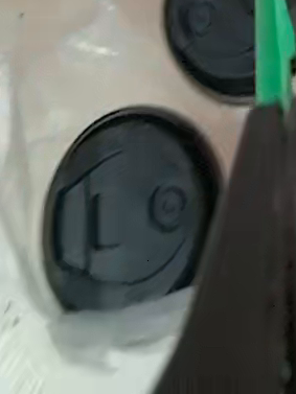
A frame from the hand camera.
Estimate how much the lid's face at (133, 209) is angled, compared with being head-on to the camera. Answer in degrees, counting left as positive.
15

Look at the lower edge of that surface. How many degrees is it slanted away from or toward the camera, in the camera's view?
toward the camera by 5 deg

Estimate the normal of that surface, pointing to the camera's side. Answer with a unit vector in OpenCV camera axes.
(-0.24, -0.10, -0.97)

